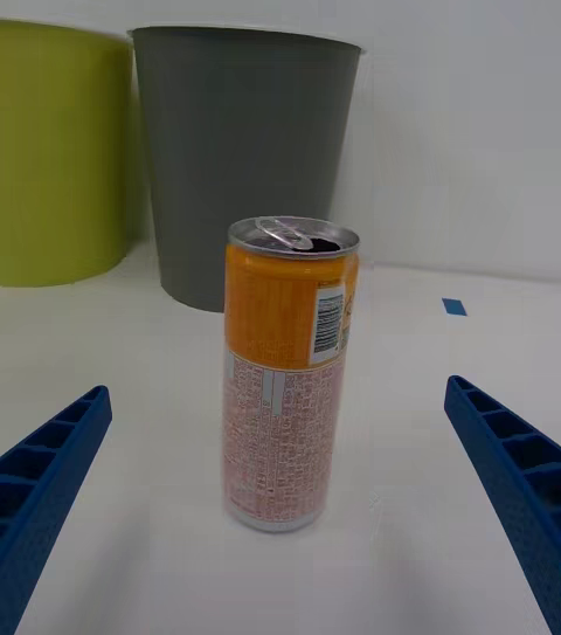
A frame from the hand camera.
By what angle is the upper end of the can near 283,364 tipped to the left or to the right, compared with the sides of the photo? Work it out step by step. Ends: upper 291,217; lower 273,531
Result: 3° right
